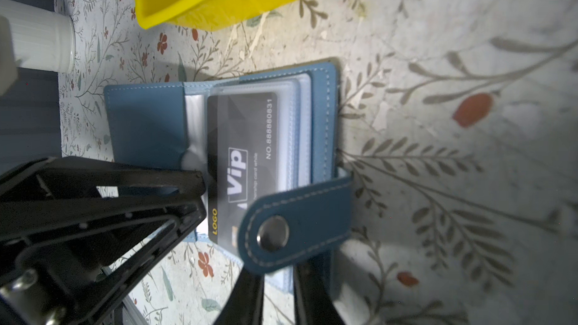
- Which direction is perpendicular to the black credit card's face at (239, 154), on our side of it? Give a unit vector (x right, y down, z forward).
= x=-0.54, y=0.14, z=-0.83
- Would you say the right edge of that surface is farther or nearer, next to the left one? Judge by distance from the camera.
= Nearer.
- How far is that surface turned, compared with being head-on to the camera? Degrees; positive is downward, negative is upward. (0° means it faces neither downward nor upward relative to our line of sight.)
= 9
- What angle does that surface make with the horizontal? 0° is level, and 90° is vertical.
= 1 degree.
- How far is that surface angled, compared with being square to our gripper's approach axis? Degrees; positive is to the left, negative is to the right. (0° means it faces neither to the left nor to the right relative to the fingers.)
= 37
